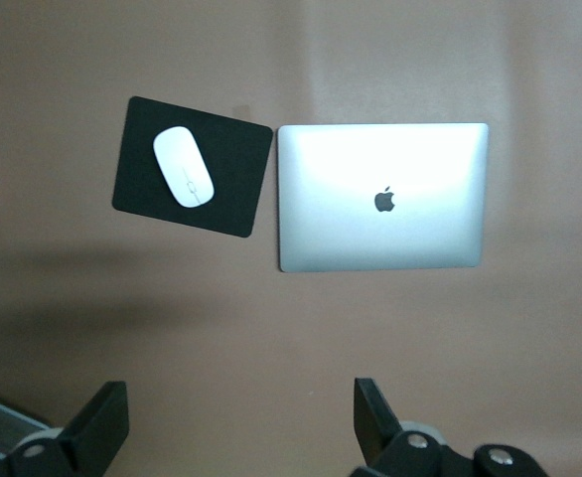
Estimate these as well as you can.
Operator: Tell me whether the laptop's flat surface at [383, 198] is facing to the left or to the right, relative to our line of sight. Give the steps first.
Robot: Normal (right, down, forward): (0.09, 0.15, -0.98)
Result: to the right
